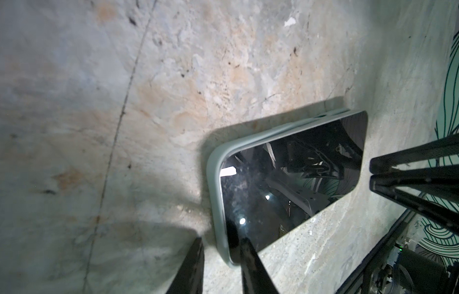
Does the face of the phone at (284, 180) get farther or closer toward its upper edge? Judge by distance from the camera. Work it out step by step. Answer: Normal (right, down, forward): [0.52, 0.16, -0.84]
Result: Closer.
